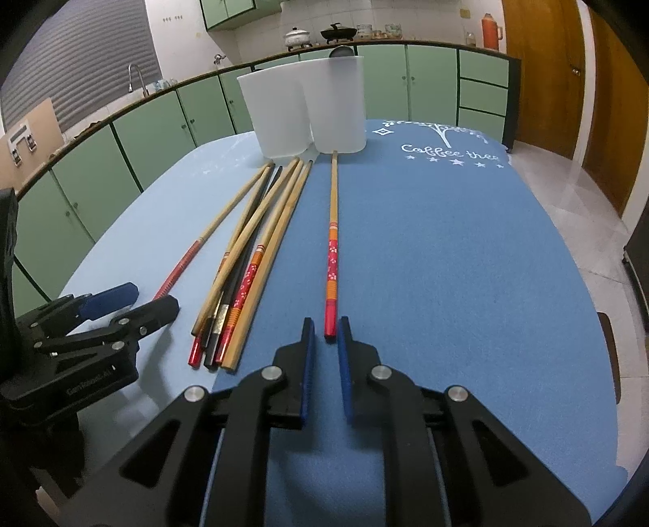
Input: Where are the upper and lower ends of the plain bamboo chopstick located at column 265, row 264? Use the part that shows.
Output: column 311, row 161 and column 228, row 370
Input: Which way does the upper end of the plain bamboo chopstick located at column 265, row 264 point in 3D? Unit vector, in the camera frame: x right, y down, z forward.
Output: [0.14, -0.73, 0.67]
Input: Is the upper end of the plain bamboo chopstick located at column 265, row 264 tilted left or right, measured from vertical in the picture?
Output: right
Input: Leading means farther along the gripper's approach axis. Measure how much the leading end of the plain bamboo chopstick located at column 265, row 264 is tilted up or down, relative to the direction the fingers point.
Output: 33 deg up
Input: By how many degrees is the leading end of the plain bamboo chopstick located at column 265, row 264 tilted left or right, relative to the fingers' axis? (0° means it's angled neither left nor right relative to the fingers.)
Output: 10 deg right
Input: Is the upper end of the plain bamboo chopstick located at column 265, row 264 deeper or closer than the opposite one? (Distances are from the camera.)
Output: deeper
